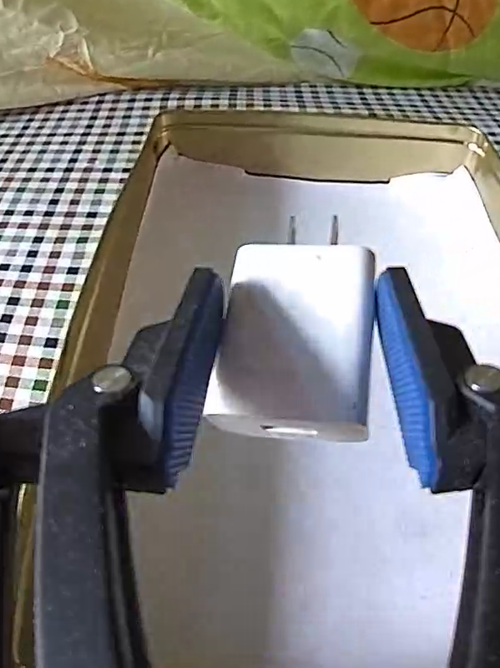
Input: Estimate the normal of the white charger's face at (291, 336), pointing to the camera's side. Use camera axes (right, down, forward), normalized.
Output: x=-0.18, y=-0.37, z=-0.91
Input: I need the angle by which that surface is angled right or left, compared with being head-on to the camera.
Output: left by 7°
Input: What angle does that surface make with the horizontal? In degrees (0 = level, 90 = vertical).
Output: 19°
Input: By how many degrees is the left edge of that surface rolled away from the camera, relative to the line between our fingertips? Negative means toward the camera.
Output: 7
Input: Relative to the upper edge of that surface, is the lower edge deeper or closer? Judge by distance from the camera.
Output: closer
